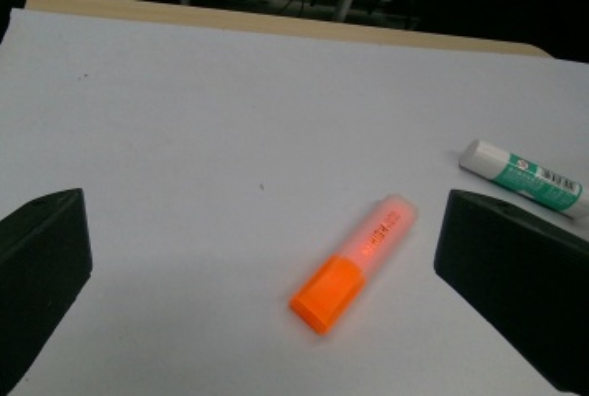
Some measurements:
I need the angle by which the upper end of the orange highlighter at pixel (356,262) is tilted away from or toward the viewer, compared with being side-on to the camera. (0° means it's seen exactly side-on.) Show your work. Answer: Ends: upper (407,200); lower (306,322)
Axis, lower to upper (right, down, forward): (0.57, -0.47, 0.67)
Result: 44 degrees away from the viewer.
